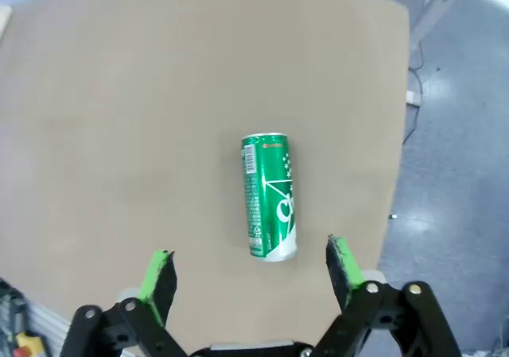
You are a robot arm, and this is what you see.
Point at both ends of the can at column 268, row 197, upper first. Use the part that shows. column 263, row 133 and column 273, row 261
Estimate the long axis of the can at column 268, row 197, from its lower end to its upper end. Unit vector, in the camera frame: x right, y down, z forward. x=-0.08, y=-1.00, z=-0.01
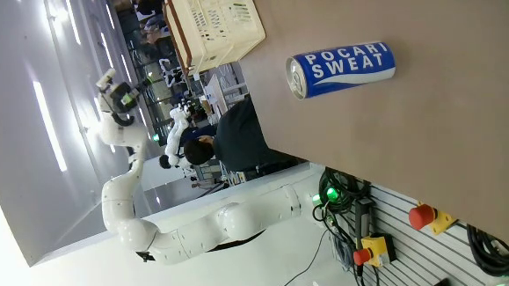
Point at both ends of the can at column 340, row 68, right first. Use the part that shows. column 394, row 59 and column 287, row 80
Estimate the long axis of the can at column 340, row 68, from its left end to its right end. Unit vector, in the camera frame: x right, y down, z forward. x=0.94, y=-0.30, z=0.19
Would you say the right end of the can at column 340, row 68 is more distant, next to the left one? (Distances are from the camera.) yep
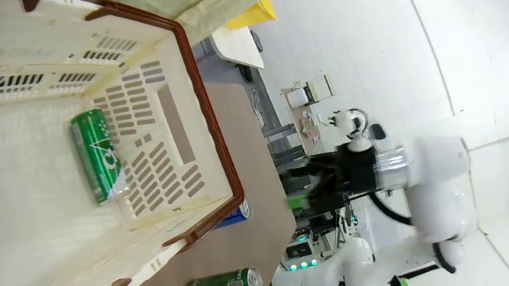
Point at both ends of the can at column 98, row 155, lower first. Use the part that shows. column 115, row 199 and column 84, row 112
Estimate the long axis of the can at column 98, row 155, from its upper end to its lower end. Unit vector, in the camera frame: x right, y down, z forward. x=0.35, y=0.94, z=-0.02
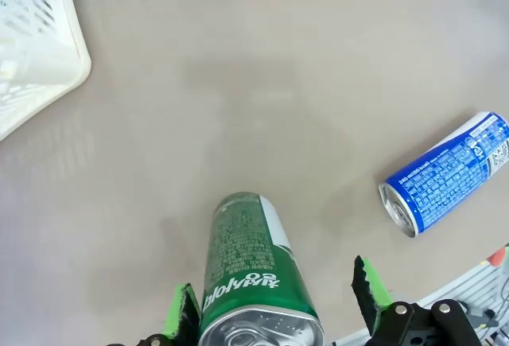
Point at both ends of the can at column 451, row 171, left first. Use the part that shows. column 393, row 220 and column 504, row 120
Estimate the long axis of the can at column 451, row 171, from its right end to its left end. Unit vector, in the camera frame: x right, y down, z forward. x=-0.81, y=0.58, z=0.06
